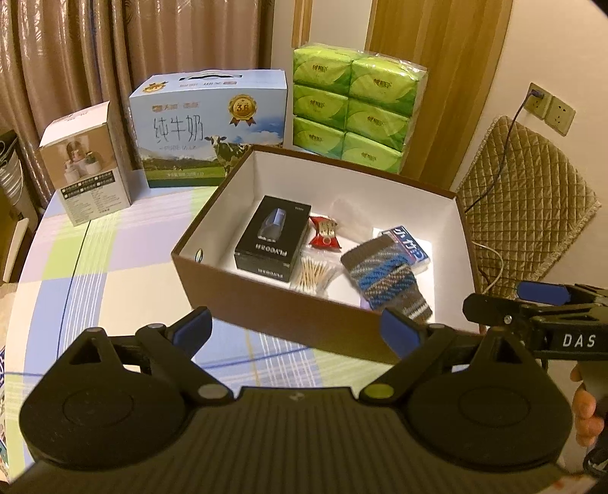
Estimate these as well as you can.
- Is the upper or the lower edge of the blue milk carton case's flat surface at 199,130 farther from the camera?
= the lower edge
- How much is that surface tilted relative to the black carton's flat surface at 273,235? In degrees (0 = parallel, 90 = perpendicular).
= 89°
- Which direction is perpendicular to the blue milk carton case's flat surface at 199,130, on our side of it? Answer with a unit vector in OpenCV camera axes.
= [0.10, 0.75, -0.66]
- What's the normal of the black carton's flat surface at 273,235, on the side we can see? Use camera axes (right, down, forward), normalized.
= [0.12, -0.65, -0.75]
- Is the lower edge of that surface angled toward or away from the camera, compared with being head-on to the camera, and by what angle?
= toward the camera by 43°
